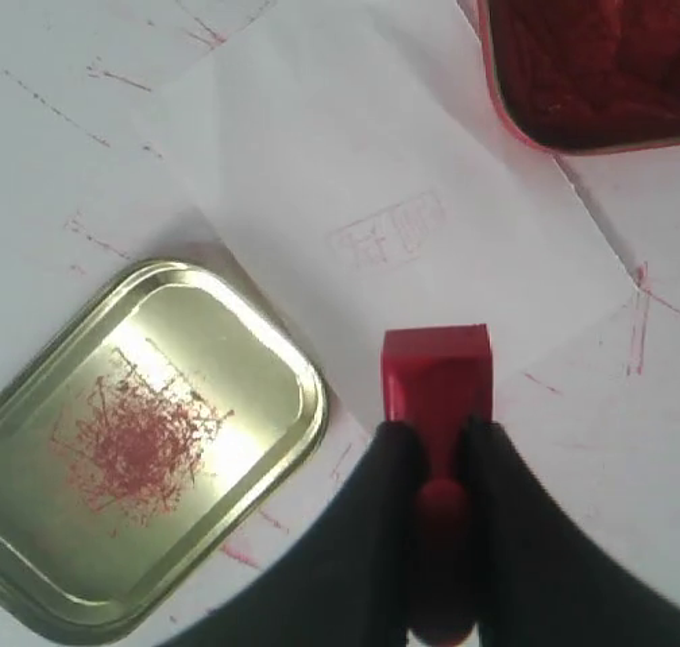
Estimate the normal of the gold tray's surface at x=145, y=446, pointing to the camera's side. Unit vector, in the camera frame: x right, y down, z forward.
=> [-0.09, 0.16, -0.98]
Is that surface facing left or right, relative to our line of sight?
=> left
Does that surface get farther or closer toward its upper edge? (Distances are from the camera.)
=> closer
